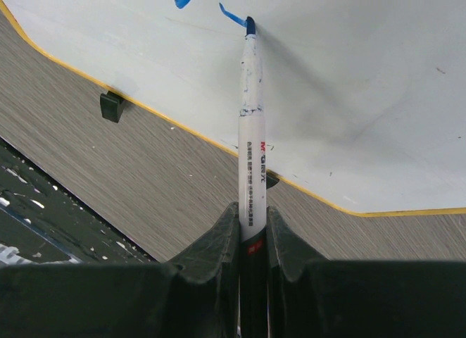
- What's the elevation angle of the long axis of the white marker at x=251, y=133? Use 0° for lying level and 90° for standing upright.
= 21°.
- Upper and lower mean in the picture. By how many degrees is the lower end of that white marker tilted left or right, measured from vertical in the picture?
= 1° right.
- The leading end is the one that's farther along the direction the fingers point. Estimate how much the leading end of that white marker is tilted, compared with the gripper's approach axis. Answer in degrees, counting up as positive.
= 45
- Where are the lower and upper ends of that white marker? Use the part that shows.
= x=252, y=241 and x=250, y=17
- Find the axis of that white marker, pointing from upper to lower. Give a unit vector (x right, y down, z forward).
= [0.02, 1.00, 0.08]
